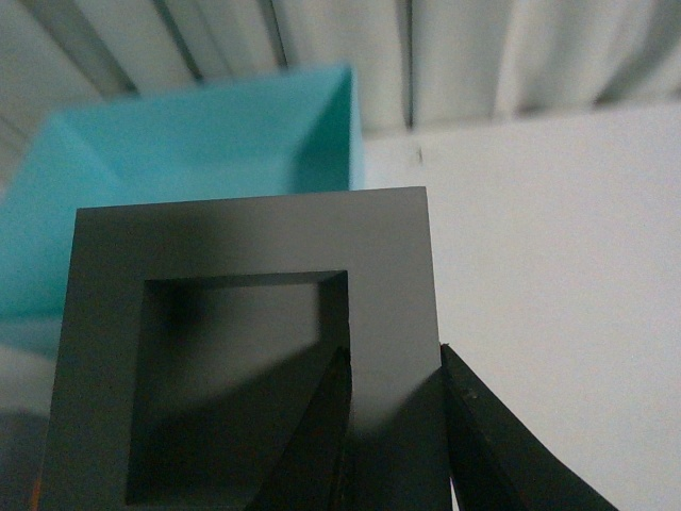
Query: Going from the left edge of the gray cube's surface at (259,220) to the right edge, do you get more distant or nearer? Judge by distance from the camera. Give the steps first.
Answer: Normal (right, down, forward): [-0.08, -0.24, -0.97]
Result: nearer
